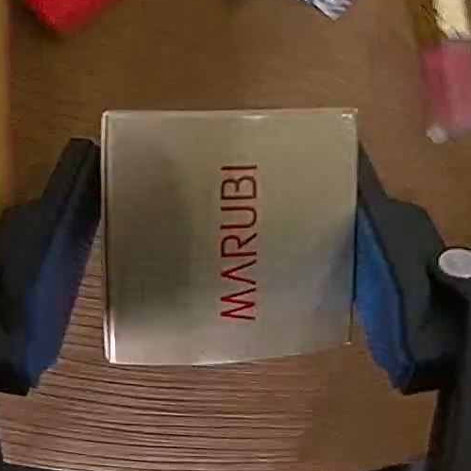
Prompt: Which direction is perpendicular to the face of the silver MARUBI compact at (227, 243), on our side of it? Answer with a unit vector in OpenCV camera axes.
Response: [0.08, 0.19, -0.98]

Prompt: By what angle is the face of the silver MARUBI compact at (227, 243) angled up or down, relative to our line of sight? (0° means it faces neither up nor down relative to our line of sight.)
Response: 12° down

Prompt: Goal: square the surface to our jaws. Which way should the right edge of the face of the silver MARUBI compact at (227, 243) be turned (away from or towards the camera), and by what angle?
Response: turn it 2° towards the camera

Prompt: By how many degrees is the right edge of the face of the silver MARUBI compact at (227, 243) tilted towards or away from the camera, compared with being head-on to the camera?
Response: 4° away

